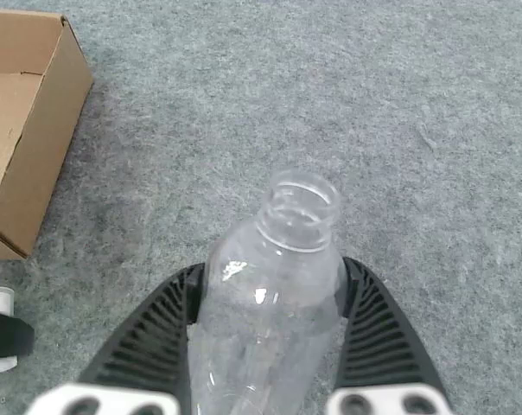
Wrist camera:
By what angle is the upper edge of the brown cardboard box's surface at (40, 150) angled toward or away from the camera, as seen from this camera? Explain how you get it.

Normal (right, down, forward): x=1.00, y=0.05, z=0.04
Result: 4 degrees toward.

